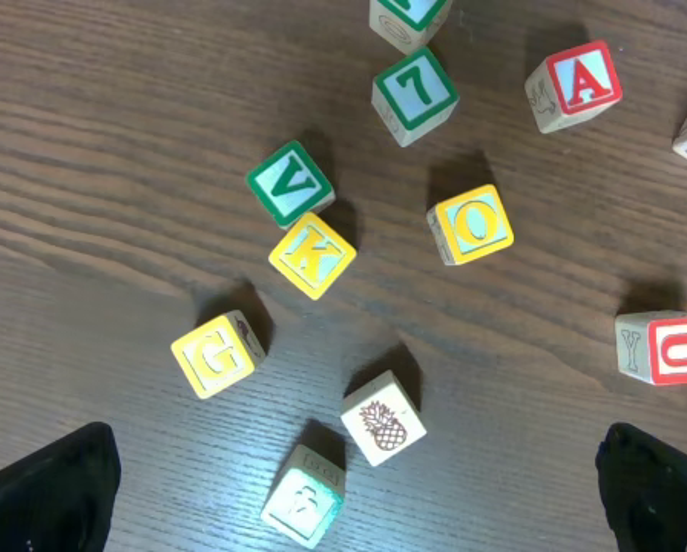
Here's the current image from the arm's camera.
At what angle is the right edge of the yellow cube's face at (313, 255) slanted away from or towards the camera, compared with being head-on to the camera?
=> Towards the camera by 4 deg
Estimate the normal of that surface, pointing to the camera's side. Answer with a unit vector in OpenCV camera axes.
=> [-0.02, 0.01, -1.00]
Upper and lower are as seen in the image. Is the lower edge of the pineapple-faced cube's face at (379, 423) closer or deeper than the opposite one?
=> Deeper
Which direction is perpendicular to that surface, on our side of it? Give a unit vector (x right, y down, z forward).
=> [-0.01, 0.07, -1.00]
